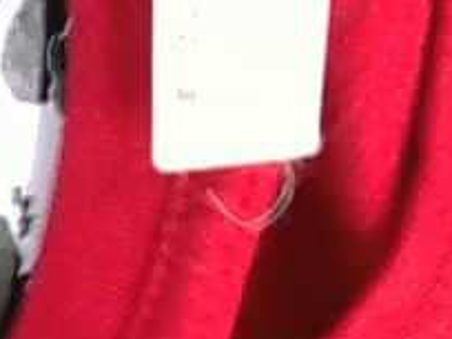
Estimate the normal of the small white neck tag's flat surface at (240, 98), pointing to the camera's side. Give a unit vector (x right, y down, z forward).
[0.38, 0.17, -0.91]
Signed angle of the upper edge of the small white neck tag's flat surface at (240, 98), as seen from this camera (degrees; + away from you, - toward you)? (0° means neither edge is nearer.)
-7
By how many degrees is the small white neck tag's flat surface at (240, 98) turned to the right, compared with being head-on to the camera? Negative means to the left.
23
